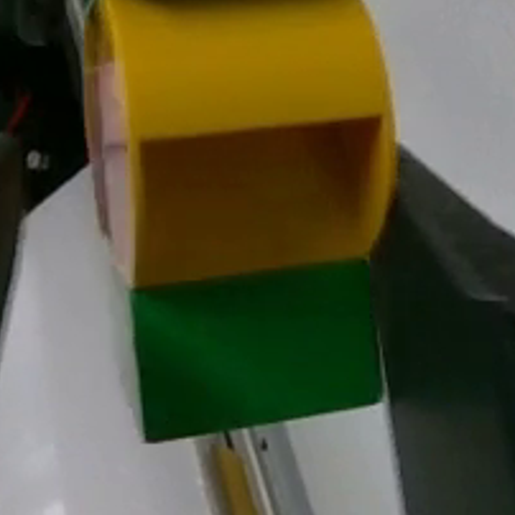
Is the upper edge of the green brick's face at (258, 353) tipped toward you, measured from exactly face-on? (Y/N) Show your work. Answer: Normal (right, down, forward): (0.24, 0.35, -0.91)
Result: Y
